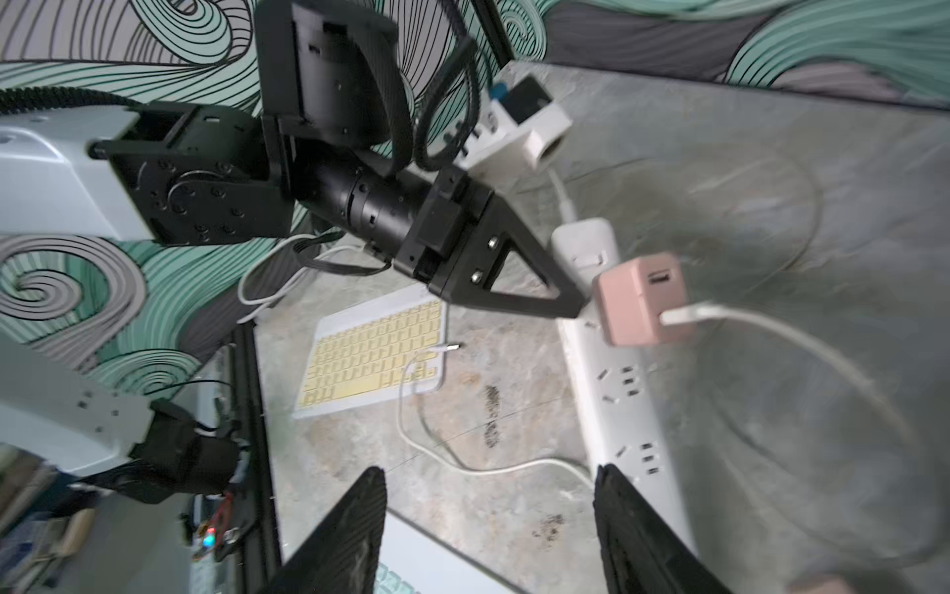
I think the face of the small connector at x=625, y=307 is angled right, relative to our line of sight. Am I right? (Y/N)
N
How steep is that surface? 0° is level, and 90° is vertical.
44 degrees
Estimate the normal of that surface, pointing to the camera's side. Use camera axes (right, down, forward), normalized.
x=-0.82, y=0.17, z=-0.54
